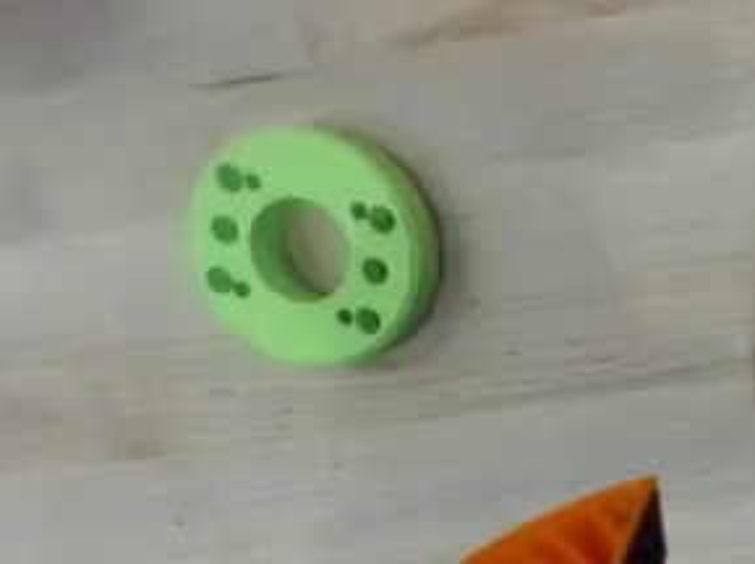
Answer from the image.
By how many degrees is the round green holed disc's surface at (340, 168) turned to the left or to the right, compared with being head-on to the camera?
To the left by 30 degrees
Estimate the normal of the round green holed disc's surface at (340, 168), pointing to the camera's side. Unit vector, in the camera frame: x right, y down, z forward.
[-0.47, 0.09, -0.88]
